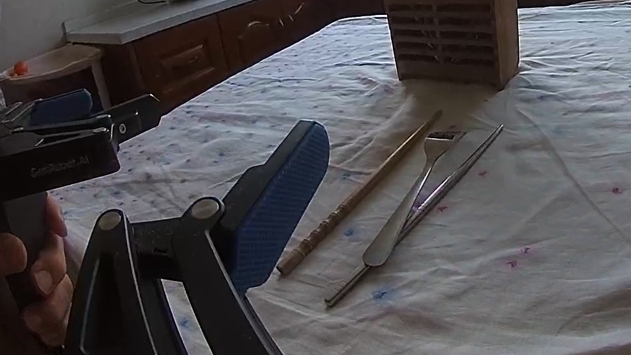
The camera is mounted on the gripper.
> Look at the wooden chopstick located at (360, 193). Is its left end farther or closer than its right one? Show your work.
Ends: left (279, 272); right (441, 110)
Axis, right to left (right, down, forward): [-0.65, 0.54, -0.54]
Result: closer
